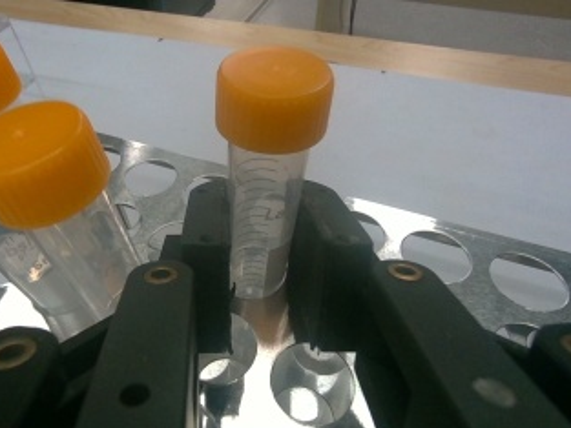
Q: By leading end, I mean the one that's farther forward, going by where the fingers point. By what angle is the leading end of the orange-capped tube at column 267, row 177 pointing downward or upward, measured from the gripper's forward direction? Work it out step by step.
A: Ends: lower column 258, row 299; upper column 277, row 47
Axis, upper to lower (right, down, forward): x=-0.09, y=0.61, z=0.79
Fingers: x=-0.13, y=-0.30, z=0.95
Result: Downward by 55 degrees
